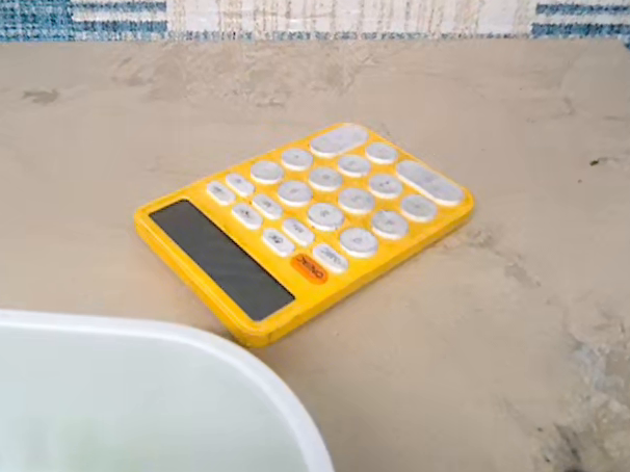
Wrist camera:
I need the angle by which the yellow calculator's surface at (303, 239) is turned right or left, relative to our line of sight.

right by 8 deg

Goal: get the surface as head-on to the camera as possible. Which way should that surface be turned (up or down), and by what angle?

turn it down by 51 deg

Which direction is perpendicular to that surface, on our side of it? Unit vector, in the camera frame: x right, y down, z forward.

[0.10, -0.78, -0.62]

